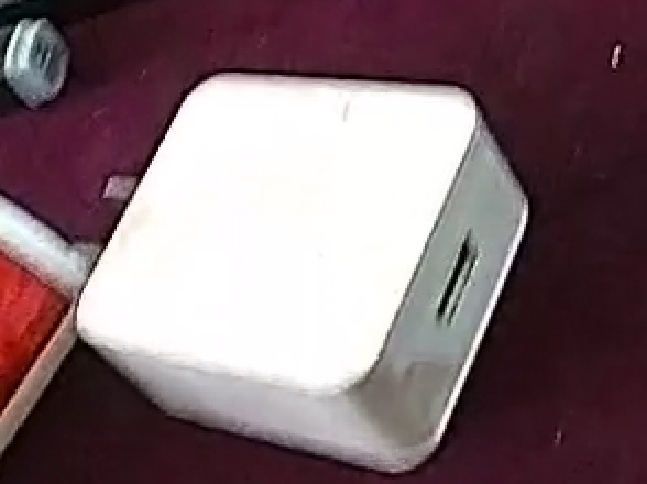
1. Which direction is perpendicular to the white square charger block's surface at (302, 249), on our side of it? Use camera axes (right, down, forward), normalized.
(-0.42, -0.52, -0.75)
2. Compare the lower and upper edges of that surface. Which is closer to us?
Lower.
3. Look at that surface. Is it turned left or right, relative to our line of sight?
Left.
